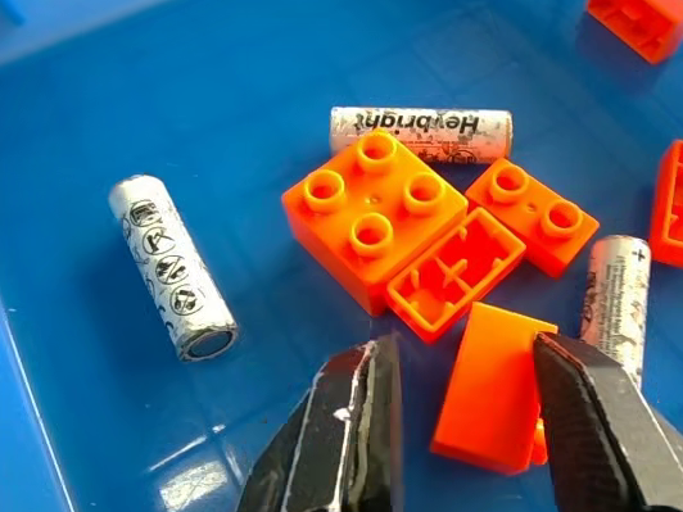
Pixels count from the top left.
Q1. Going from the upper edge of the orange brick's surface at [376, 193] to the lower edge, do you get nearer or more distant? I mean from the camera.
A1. nearer

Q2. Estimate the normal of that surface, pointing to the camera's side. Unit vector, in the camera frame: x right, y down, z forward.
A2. x=-0.13, y=-0.45, z=-0.89

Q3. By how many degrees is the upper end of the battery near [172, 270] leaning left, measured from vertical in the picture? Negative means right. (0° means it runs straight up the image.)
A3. 24

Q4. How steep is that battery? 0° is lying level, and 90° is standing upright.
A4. 1°

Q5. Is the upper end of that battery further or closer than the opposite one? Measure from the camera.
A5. further

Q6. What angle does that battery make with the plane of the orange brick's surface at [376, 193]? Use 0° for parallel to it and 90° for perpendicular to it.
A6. 2°

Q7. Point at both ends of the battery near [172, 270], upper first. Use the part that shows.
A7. [130, 177] and [212, 357]

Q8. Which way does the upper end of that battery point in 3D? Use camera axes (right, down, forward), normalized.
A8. x=-0.46, y=-0.75, z=0.48

